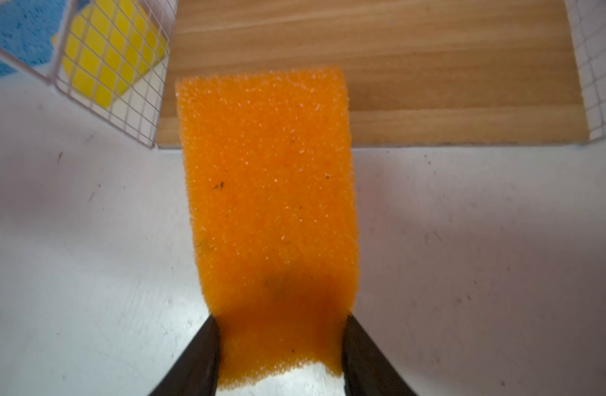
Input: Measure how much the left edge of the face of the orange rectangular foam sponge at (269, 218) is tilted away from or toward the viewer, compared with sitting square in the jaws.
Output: 0°.
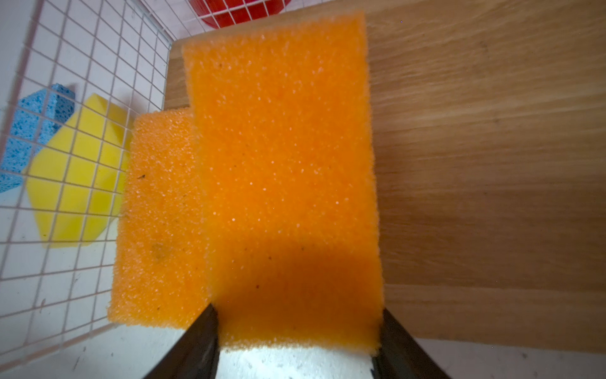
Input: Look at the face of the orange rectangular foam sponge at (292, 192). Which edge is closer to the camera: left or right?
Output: Right.
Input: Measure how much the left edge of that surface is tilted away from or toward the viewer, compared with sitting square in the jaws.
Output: 9° away.
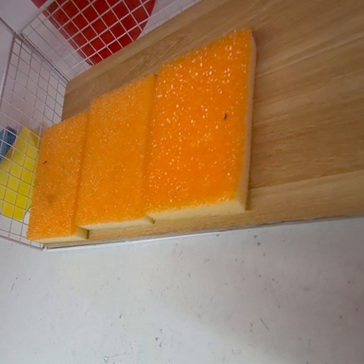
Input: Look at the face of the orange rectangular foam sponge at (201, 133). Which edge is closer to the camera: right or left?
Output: Right.
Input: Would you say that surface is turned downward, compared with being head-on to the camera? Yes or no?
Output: No.
